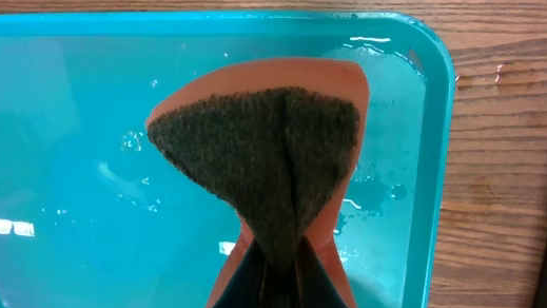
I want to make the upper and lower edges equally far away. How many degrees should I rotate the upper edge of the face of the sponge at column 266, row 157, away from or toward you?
turn it away from me by 8 deg
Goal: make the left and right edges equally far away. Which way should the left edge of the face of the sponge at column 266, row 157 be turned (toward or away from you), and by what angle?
turn it toward me by 2 deg
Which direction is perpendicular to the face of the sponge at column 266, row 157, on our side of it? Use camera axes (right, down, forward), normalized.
(-0.01, 0.14, -0.99)
